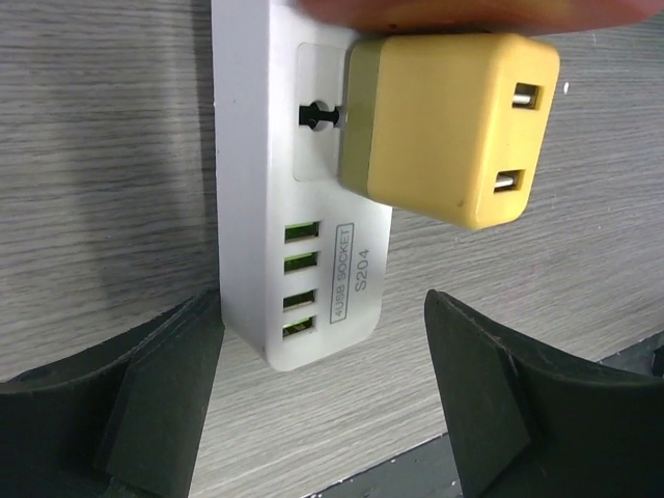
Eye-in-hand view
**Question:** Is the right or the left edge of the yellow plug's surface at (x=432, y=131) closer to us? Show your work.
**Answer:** Normal (right, down, forward): [-0.69, 0.21, -0.70]
Result: The right edge

